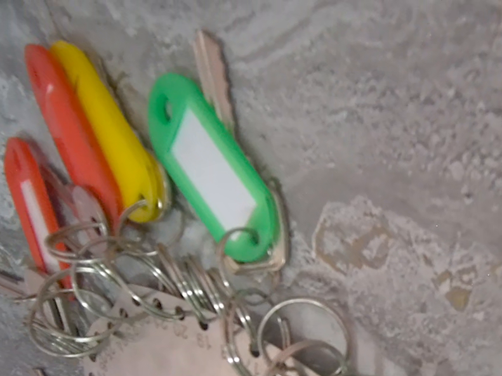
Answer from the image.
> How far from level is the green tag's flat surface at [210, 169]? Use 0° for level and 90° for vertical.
4 degrees
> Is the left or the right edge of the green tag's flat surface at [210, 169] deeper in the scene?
the left edge
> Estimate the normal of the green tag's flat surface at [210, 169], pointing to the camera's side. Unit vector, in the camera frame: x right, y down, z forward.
[-0.75, 0.00, -0.66]
